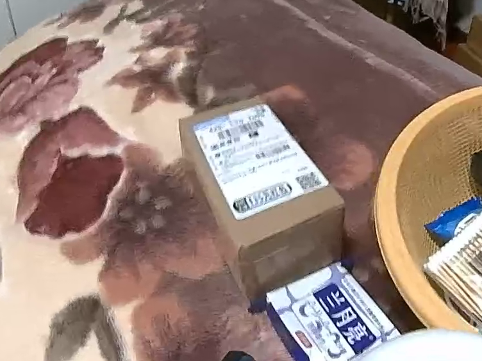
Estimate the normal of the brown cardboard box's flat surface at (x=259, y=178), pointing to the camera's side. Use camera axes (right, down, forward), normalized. [-0.12, -0.73, -0.67]
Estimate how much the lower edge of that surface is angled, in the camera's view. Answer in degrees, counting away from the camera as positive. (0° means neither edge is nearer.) -48
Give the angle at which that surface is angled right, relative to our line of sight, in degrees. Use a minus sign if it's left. -8
